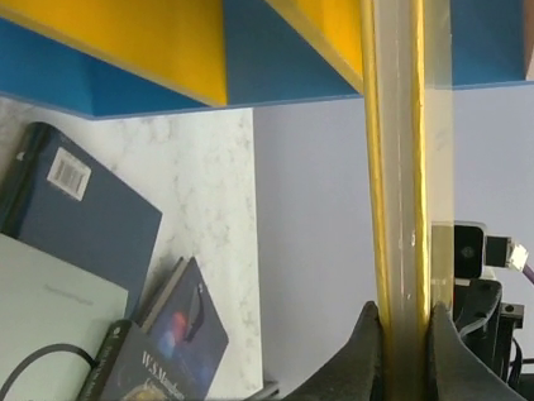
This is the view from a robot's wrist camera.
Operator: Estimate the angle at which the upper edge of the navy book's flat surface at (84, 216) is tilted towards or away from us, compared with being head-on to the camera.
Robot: 7° away from us.
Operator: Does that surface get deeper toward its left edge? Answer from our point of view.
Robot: No.
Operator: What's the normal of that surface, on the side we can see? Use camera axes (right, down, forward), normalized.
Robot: x=0.90, y=-0.08, z=-0.42
